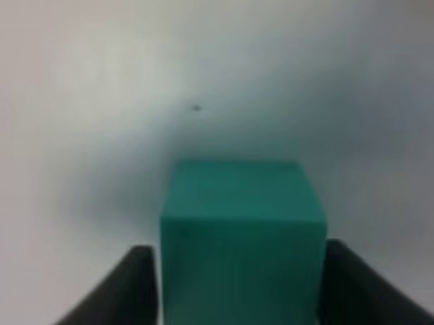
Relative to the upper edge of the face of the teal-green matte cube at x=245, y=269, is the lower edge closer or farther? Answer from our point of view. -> farther
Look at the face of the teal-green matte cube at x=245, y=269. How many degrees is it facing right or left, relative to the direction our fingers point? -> 1° left
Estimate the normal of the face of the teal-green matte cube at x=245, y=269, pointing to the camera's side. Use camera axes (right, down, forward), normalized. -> [0.02, 0.34, -0.94]
